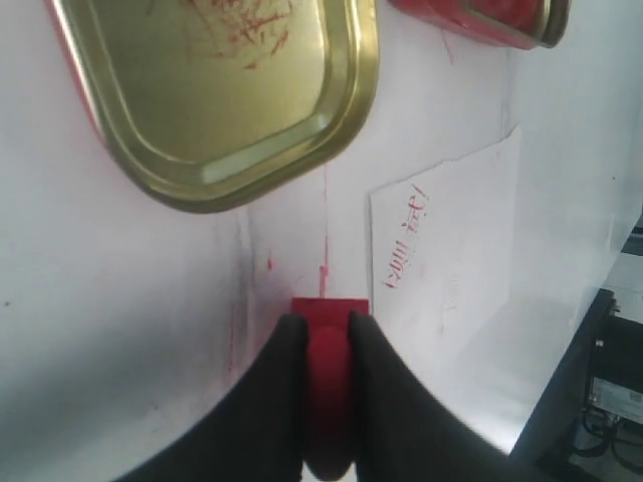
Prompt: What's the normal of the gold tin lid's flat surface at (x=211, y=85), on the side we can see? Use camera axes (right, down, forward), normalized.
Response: (0.76, 0.15, -0.63)

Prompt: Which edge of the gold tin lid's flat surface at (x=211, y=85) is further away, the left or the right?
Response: the right edge

